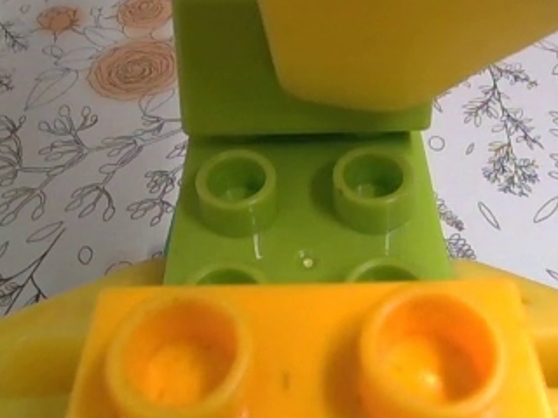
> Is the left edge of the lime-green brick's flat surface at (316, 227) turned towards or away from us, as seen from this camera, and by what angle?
1° away.
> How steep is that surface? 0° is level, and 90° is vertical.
2°.
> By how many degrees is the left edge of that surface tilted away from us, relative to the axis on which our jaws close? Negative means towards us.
1
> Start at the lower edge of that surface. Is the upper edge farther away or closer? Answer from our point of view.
Farther away.
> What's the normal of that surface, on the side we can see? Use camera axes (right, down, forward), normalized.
[-0.06, -0.60, -0.80]
